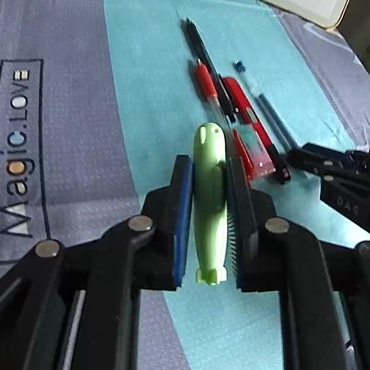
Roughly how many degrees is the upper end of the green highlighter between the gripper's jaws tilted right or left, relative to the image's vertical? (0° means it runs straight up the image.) 2° left
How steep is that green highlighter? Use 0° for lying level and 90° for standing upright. 20°
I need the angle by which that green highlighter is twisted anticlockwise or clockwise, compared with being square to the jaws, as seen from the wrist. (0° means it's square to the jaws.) 2° anticlockwise
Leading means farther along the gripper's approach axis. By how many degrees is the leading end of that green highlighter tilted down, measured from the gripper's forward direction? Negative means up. -54
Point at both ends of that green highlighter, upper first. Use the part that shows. (207, 123) and (212, 284)
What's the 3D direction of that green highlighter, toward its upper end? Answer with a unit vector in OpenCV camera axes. [-0.01, -1.00, 0.04]
